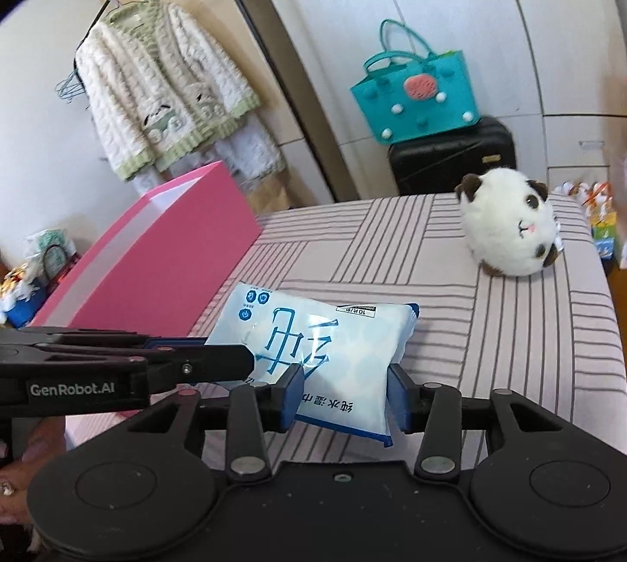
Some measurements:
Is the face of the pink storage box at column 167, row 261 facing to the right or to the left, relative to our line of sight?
To the right.
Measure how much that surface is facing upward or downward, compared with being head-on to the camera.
4 degrees upward.
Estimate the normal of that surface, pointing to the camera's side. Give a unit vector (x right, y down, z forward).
x=0.84, y=0.00, z=-0.55
